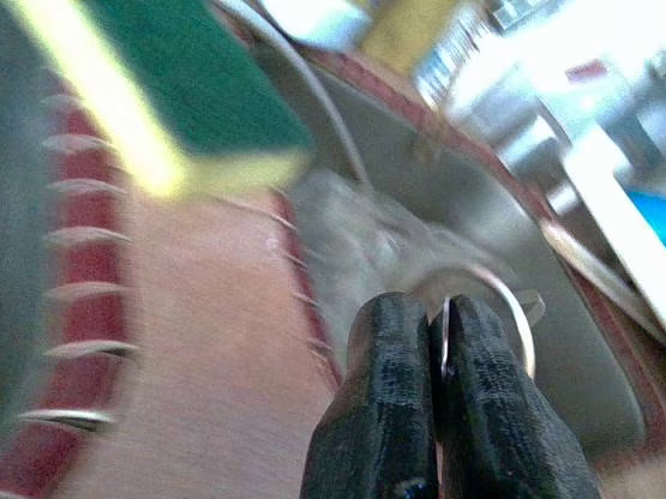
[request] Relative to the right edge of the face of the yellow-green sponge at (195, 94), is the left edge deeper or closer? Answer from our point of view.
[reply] Closer
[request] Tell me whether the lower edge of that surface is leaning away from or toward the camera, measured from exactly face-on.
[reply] Toward
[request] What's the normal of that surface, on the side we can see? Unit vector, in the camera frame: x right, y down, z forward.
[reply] x=0.59, y=-0.52, z=-0.62
